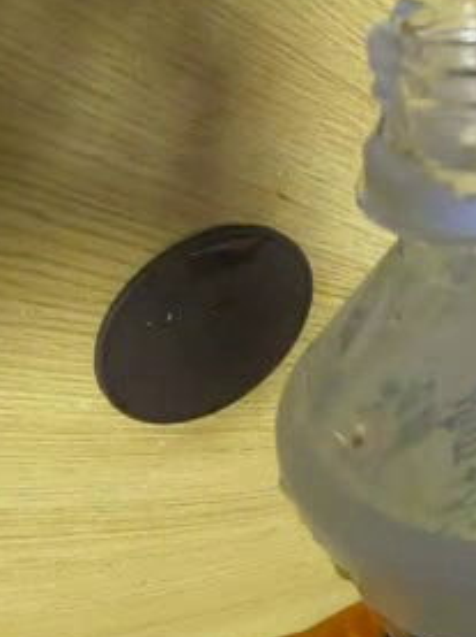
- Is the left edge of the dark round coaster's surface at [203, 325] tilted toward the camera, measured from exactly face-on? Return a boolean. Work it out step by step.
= Normal (right, down, forward): x=0.56, y=0.54, z=-0.63
Result: true
